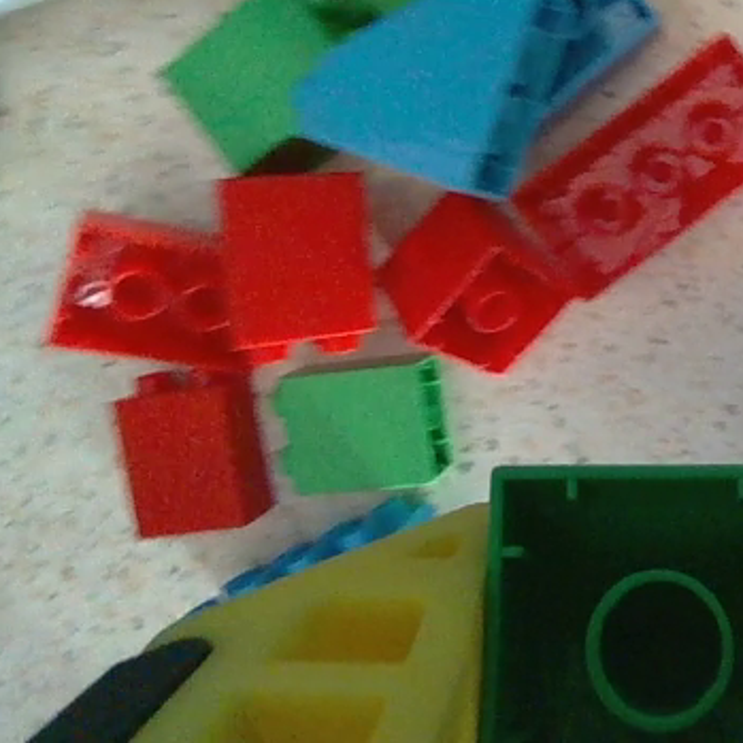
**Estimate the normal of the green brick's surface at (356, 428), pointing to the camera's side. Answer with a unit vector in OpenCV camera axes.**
[-0.42, 0.21, -0.88]

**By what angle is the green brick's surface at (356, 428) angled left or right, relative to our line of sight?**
27 degrees left

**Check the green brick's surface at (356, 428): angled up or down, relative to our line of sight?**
Down

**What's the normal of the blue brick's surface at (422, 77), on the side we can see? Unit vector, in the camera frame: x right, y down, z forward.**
[-0.39, 0.15, -0.91]

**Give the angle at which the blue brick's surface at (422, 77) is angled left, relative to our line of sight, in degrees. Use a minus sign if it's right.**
20

